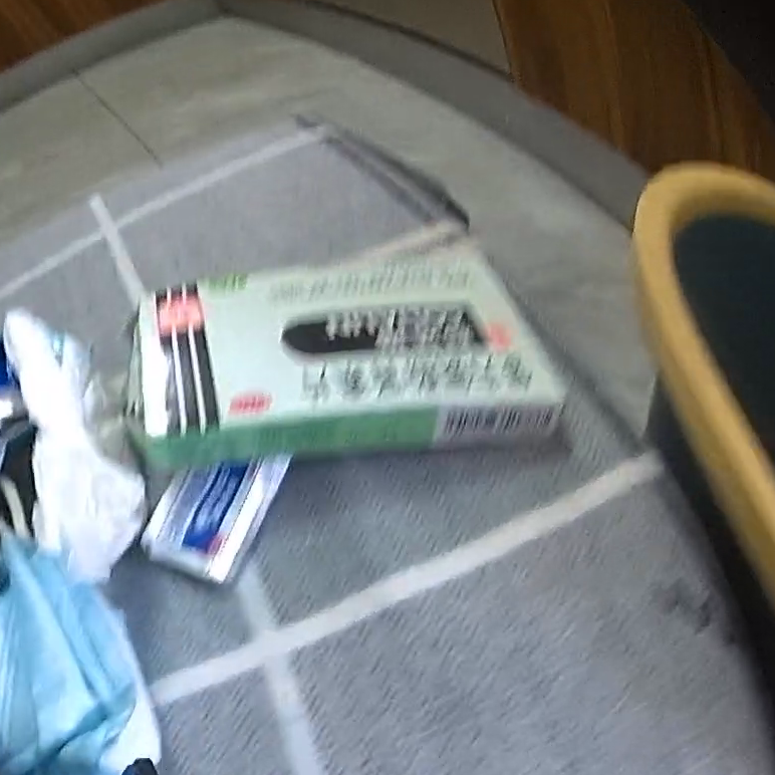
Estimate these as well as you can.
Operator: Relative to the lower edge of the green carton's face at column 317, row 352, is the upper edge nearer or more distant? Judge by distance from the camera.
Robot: More distant
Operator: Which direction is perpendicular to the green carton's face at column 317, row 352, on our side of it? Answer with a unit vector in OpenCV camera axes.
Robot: (0.07, -0.72, -0.69)
